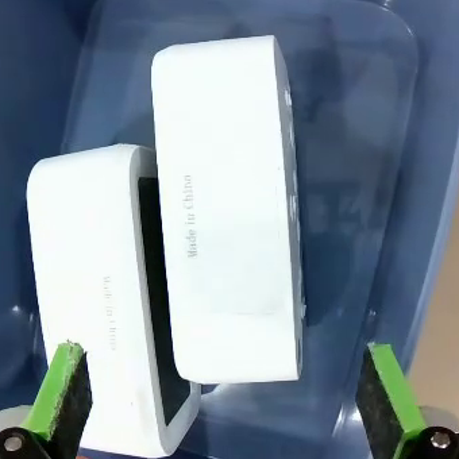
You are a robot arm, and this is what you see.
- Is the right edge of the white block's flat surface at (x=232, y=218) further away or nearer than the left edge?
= Nearer.
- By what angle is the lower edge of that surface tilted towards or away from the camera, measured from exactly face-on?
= 5 deg away.
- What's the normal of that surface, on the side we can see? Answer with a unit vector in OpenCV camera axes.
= x=-0.21, y=0.12, z=-0.97
